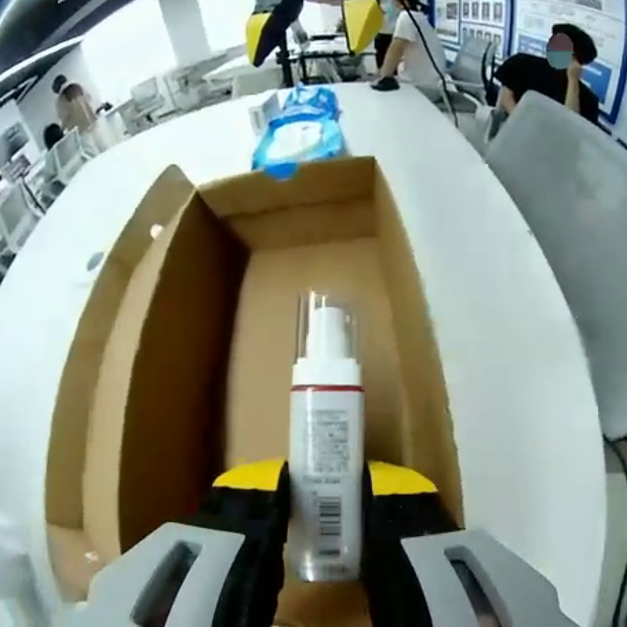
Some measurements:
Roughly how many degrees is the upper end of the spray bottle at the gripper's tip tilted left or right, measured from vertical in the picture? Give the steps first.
Ends: upper (328, 292); lower (326, 581)
Result: 0 degrees
